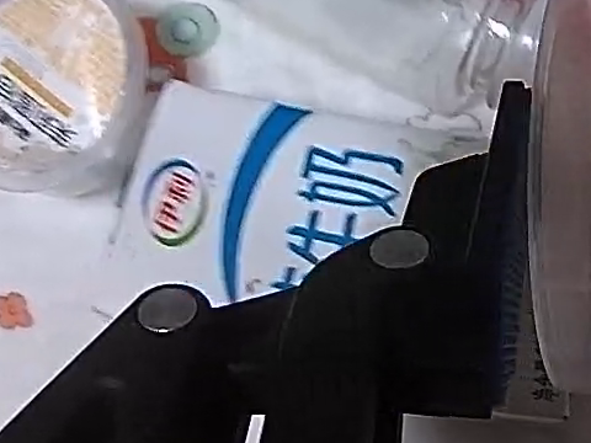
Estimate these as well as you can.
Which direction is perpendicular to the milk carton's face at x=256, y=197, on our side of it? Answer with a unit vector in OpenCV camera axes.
x=-0.20, y=-0.33, z=-0.92

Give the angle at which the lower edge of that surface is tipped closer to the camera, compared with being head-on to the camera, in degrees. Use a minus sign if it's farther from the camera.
22

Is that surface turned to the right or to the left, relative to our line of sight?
left

